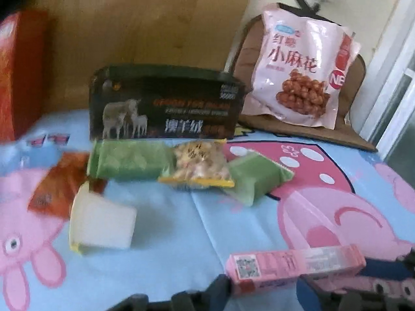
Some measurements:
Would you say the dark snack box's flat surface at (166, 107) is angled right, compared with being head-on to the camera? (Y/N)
Y
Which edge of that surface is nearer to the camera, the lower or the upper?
the upper edge
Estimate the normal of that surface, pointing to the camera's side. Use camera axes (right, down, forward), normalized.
(0.34, 0.42, -0.84)
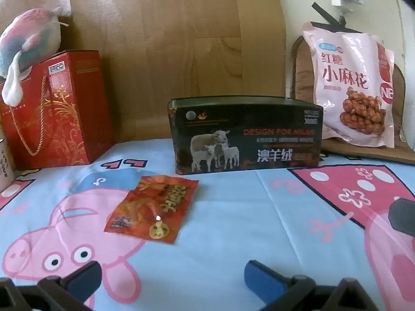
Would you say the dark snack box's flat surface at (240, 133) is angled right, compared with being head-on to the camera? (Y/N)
Y
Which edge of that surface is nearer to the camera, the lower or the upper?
the upper edge
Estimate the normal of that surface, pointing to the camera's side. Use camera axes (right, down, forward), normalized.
(0.13, 0.31, -0.94)
